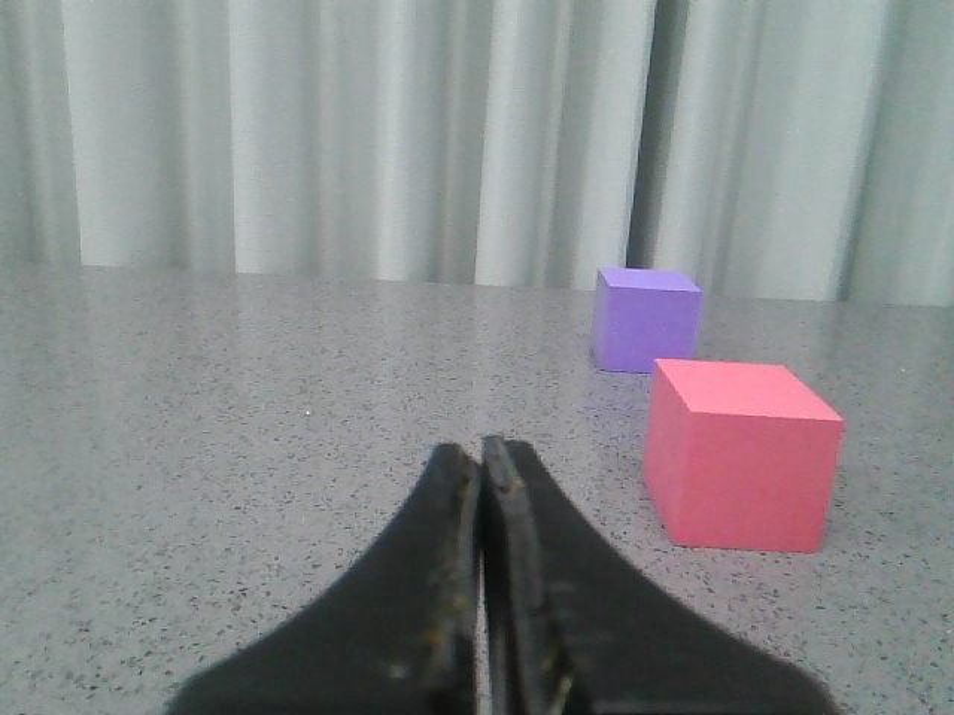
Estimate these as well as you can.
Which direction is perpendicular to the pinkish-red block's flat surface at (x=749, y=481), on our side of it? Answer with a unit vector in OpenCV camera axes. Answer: [-0.02, 0.35, -0.94]
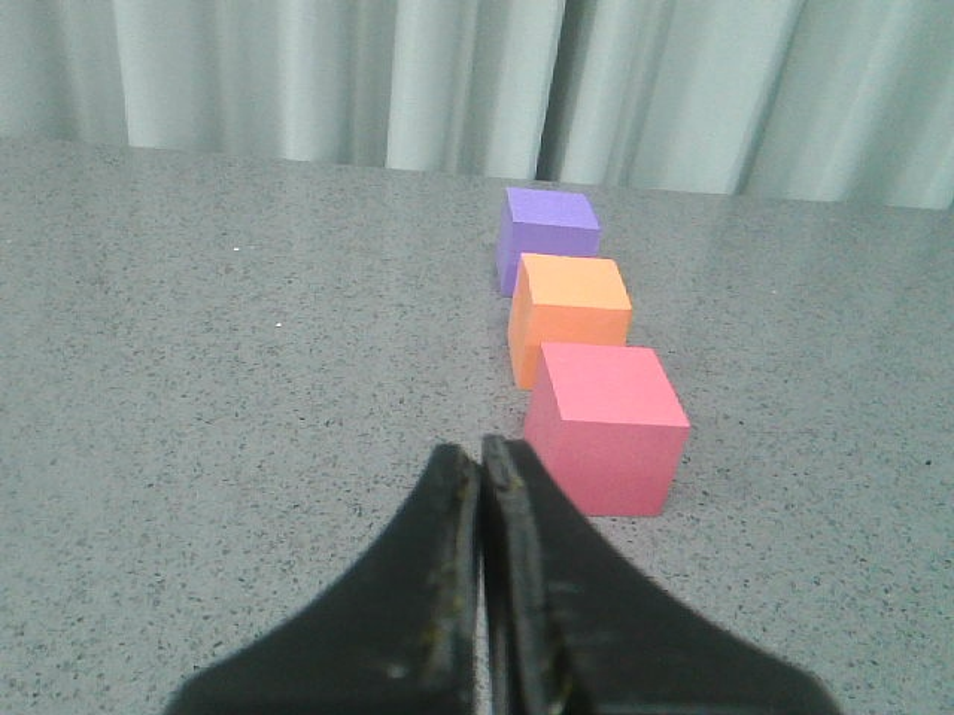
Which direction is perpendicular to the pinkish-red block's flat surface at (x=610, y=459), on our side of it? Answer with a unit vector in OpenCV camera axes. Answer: [0.07, 0.60, -0.80]
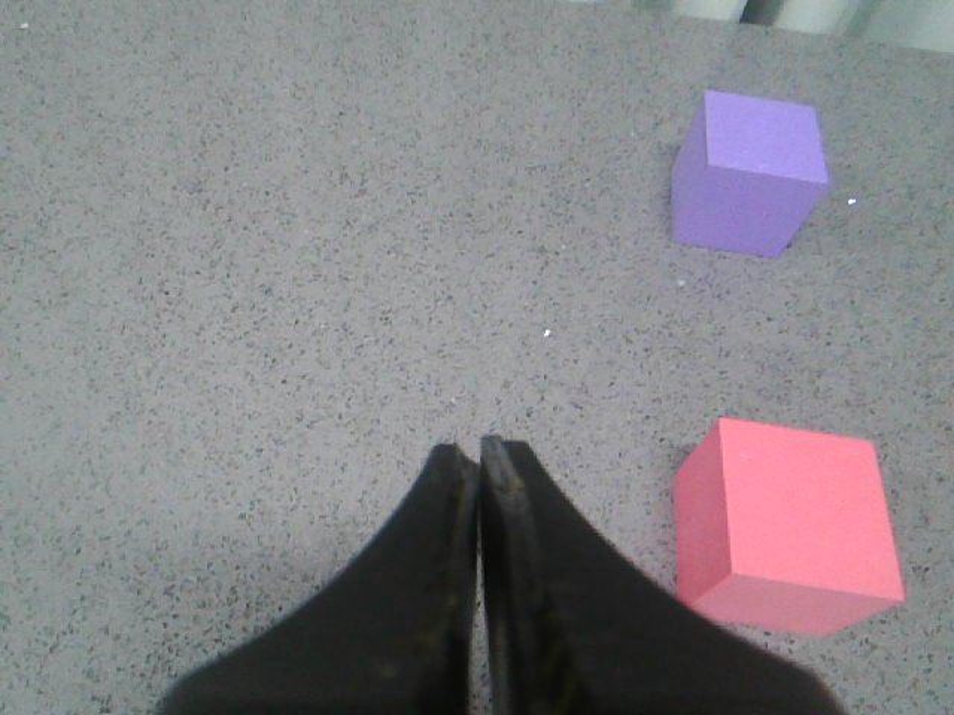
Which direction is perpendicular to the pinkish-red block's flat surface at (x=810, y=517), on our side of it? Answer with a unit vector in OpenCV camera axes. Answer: [0.08, -0.51, -0.85]
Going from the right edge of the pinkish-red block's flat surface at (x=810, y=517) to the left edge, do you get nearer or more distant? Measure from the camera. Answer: Nearer.
